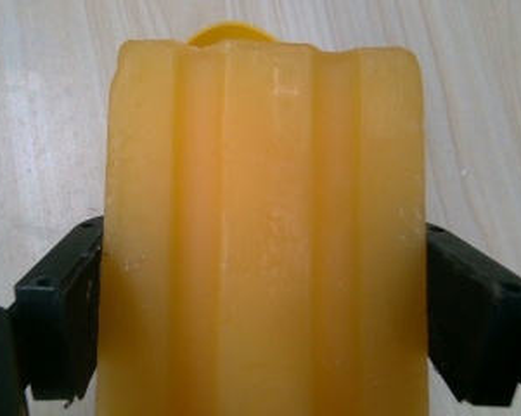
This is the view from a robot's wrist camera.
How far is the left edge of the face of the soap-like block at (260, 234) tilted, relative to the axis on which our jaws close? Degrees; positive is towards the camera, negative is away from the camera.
-1
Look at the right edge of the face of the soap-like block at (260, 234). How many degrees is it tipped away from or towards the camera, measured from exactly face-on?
away from the camera by 6 deg
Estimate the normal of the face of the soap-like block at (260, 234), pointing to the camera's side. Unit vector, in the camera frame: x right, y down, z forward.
x=0.10, y=-0.07, z=-0.99
